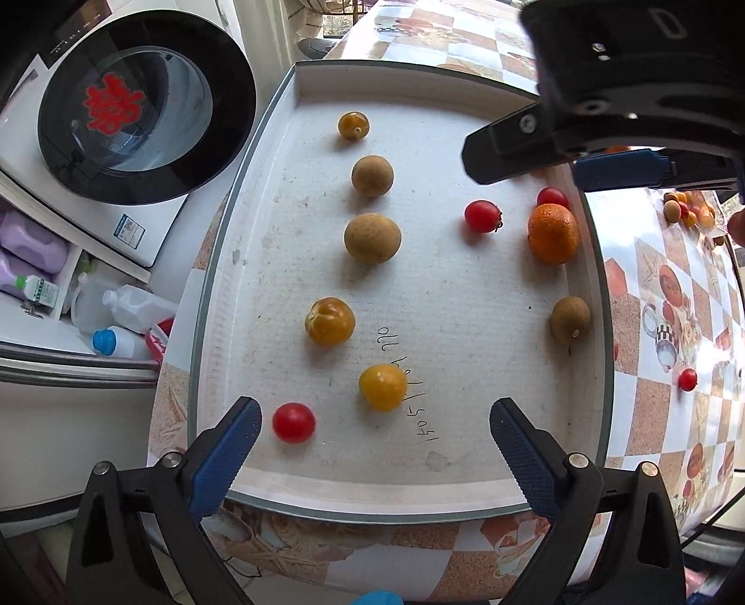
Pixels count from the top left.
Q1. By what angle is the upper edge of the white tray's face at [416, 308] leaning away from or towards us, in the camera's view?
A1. 14° away.

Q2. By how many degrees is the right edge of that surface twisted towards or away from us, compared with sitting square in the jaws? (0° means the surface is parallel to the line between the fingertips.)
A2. 1° away.

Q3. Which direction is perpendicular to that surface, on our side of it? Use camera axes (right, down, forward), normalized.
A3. x=0.02, y=-0.26, z=-0.97

